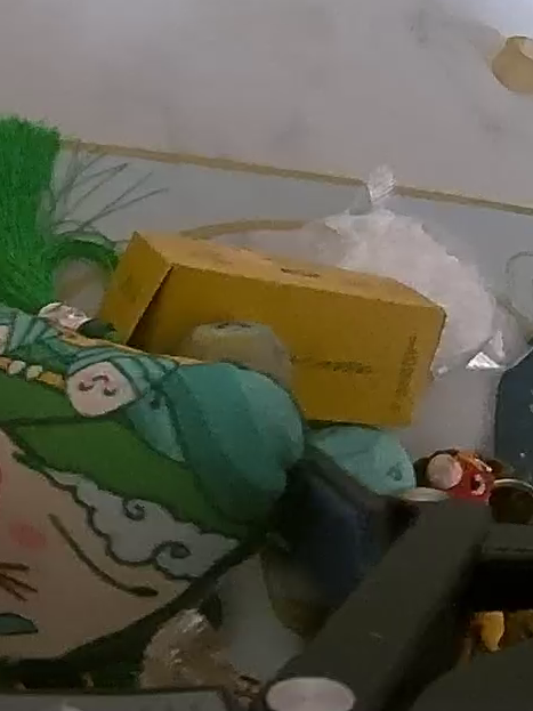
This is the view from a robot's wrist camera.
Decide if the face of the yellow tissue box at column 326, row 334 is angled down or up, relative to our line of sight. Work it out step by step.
Normal (right, down, forward): x=0.41, y=0.25, z=-0.88
Result: down
